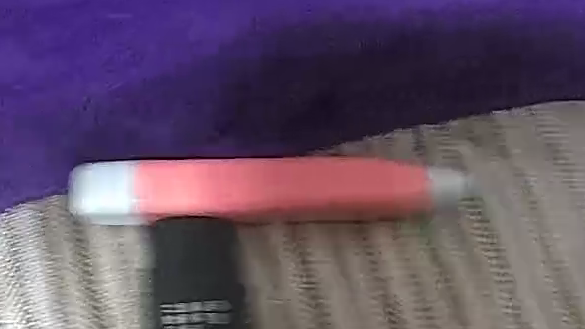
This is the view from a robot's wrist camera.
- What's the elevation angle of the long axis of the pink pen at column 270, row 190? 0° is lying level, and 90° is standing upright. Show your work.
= Ends: left column 68, row 193; right column 472, row 189
Axis, right to left (right, down, forward): [-0.96, 0.00, -0.28]
Up: [0.12, -0.45, -0.88]
Result: 7°
